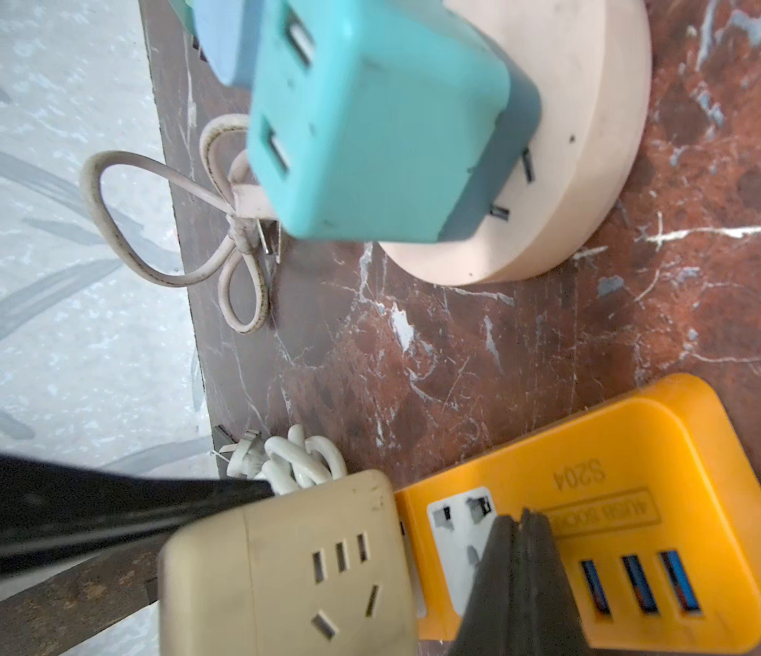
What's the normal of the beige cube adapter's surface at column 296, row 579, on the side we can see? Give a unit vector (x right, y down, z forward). [0.37, -0.38, -0.85]
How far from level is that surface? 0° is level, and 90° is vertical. 86°.
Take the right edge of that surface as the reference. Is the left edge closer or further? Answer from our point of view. Closer.
